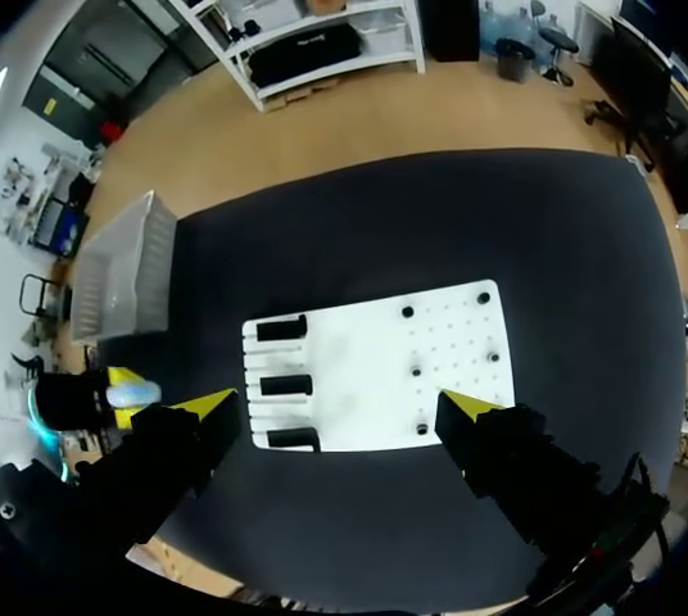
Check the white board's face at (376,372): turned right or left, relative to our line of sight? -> Left.
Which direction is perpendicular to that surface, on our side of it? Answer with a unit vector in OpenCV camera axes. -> [-0.27, -0.17, -0.95]
